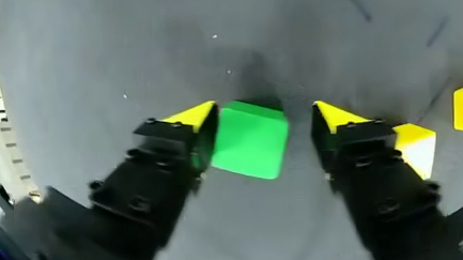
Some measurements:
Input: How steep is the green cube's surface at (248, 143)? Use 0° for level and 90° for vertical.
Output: 2°.
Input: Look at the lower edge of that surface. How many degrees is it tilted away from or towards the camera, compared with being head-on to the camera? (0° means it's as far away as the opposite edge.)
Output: 20° away.
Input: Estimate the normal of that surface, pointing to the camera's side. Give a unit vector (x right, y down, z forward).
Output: (-0.16, 0.28, -0.95)
